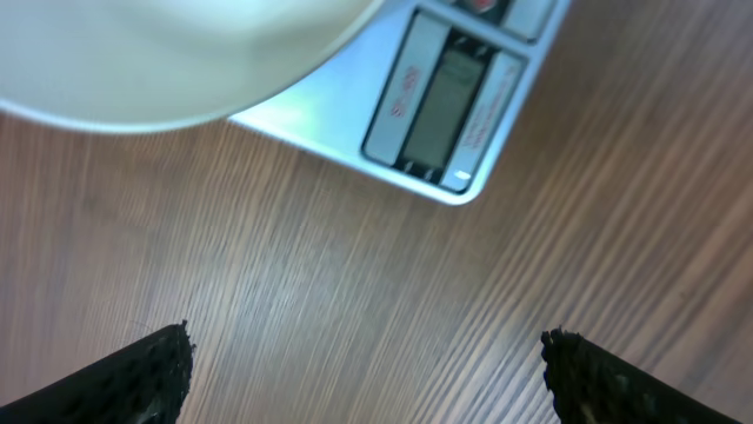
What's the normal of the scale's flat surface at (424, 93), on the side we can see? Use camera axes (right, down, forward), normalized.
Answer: x=0.07, y=0.29, z=-0.95
